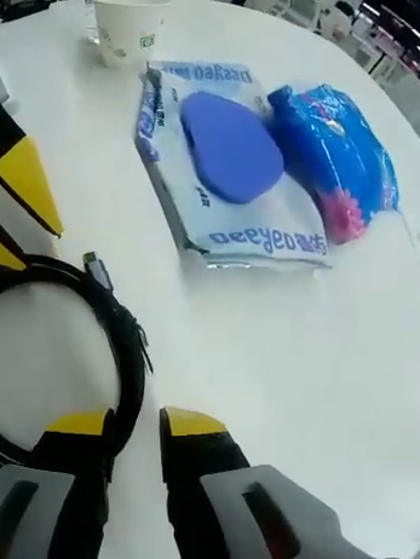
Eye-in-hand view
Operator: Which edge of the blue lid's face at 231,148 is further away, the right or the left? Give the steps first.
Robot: Normal (right, down, forward): [0.25, -0.19, -0.95]
Result: right
